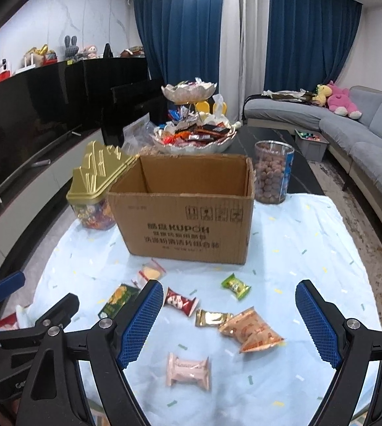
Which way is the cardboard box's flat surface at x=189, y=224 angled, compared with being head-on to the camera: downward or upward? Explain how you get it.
Normal (right, down, forward): (-0.20, 0.64, -0.74)
Result: Downward.

